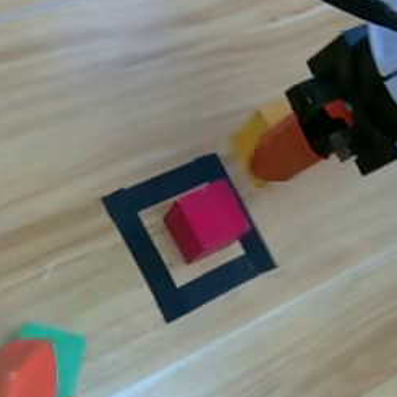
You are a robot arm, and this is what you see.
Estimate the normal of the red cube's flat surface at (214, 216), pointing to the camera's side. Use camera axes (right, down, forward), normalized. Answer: [0.44, -0.26, -0.86]
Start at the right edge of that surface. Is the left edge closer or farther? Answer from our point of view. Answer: Closer
